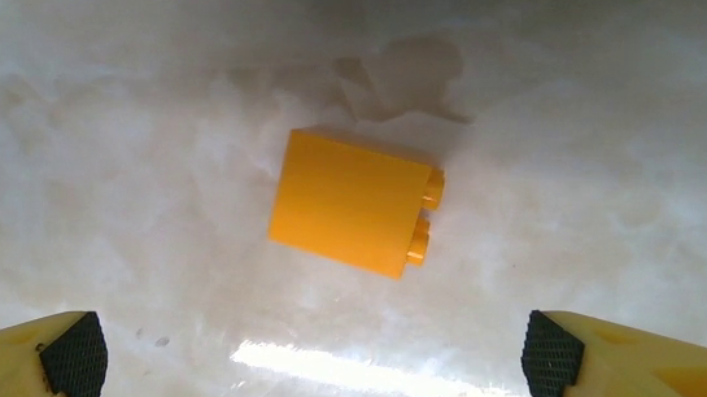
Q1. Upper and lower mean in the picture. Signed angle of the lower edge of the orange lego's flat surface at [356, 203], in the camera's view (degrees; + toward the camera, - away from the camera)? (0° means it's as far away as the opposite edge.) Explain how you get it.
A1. Normal (right, down, forward): x=-0.17, y=0.19, z=-0.97
Result: -12

